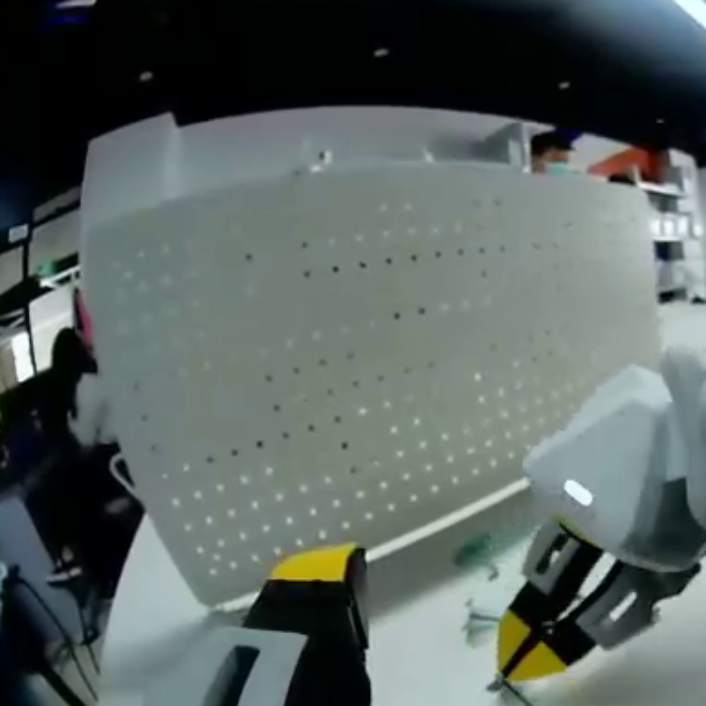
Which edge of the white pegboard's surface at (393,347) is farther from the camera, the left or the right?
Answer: right
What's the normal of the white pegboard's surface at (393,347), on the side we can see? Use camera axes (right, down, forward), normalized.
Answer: [0.23, 0.08, -0.97]
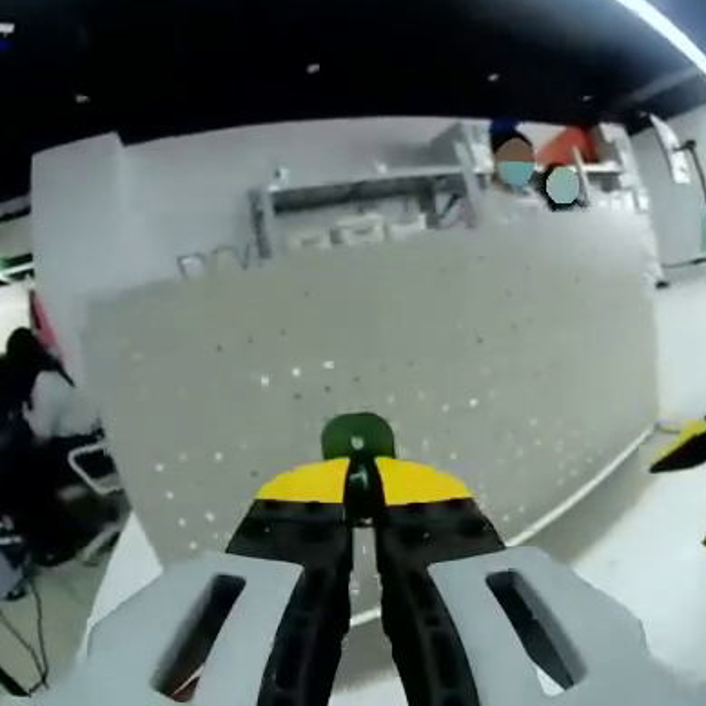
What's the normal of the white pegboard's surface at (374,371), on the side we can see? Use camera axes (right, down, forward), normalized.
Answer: [0.32, 0.07, -0.94]
